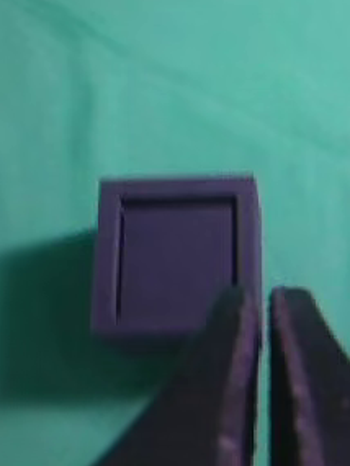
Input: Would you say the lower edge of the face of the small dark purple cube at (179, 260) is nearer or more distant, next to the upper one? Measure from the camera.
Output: nearer
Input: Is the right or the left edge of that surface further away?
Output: the left edge
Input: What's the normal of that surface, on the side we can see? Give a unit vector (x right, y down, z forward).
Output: (-0.19, -0.27, -0.94)
